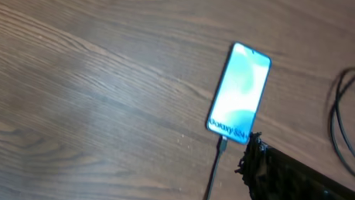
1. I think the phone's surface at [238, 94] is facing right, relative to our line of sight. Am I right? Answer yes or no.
Yes
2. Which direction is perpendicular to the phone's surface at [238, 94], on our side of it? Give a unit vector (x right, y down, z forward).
[0.38, -0.01, -0.92]
